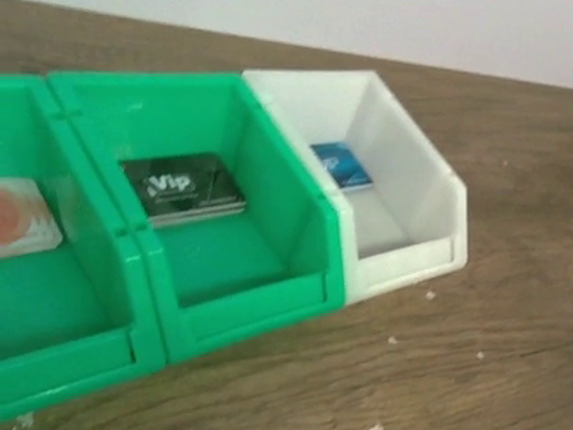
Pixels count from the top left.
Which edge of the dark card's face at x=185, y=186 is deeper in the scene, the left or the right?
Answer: right
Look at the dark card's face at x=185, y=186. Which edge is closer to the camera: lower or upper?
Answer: lower
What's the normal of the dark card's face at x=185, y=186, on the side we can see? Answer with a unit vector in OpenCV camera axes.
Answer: x=0.26, y=-0.64, z=-0.72
